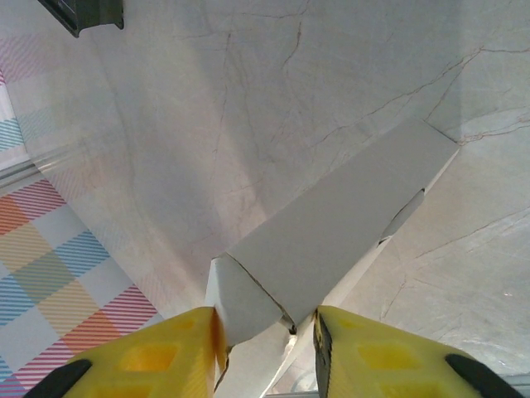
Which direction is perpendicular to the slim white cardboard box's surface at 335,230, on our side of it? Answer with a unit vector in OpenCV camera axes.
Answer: x=0.16, y=-0.65, z=-0.74
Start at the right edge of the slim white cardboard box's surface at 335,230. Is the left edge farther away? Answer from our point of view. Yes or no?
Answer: no
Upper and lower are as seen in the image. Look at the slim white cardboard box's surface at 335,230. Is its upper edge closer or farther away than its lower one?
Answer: farther away
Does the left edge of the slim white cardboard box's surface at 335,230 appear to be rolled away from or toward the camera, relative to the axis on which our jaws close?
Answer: toward
